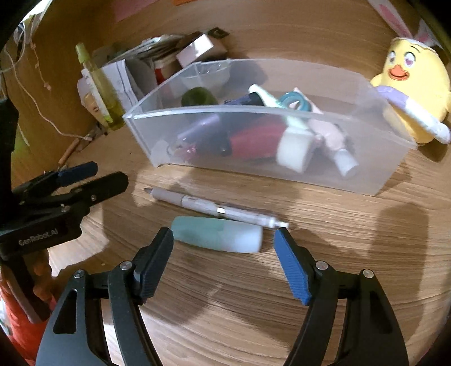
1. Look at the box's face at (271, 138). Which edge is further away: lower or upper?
The lower edge
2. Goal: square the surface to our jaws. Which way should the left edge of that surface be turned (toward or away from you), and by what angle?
Turn it toward me by 17 degrees
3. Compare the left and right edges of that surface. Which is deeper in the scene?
The left edge
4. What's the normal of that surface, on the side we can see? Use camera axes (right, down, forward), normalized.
x=-0.29, y=0.82, z=-0.49
